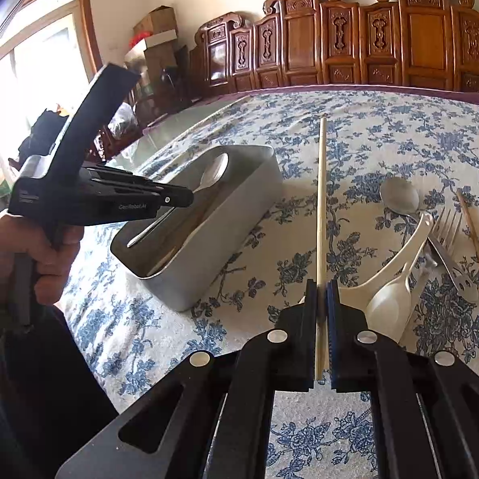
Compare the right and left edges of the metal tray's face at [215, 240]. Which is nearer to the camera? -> The left edge
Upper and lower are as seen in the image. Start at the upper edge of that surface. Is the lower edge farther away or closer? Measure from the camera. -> Farther away
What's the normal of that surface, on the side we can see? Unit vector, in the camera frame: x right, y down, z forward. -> [0.75, 0.23, -0.62]
